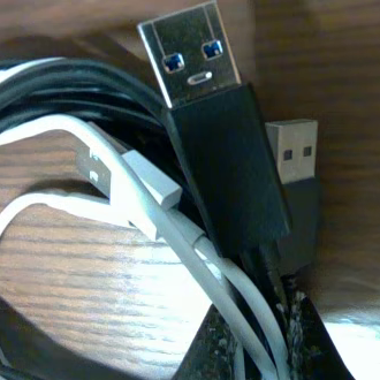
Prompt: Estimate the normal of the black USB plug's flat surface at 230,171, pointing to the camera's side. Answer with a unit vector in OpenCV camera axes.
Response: [-0.07, 0.19, -0.98]

